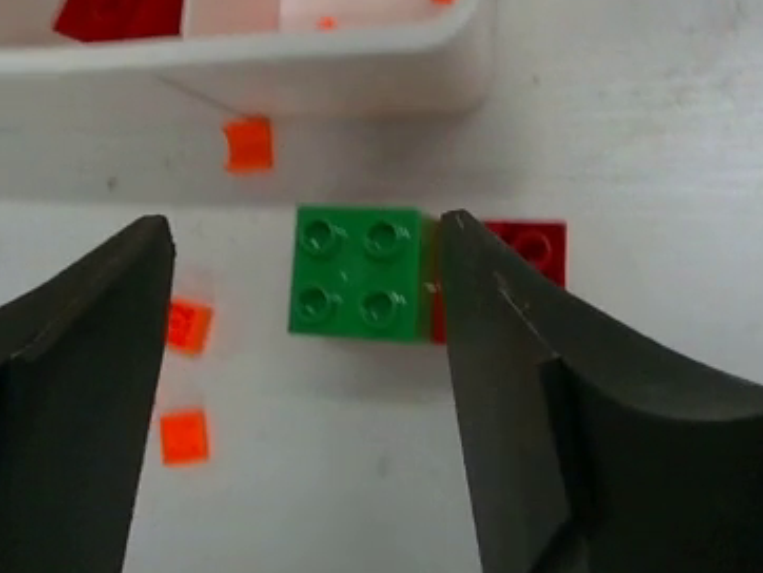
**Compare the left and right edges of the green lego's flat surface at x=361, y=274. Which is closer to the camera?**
right

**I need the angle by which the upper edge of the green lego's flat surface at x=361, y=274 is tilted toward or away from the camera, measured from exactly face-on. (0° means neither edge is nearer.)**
away by 1 degree

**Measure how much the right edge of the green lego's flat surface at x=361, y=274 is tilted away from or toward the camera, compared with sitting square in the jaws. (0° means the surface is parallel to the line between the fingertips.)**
toward by 19 degrees

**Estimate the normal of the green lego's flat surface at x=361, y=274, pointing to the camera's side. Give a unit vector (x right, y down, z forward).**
x=-0.29, y=0.00, z=-0.96

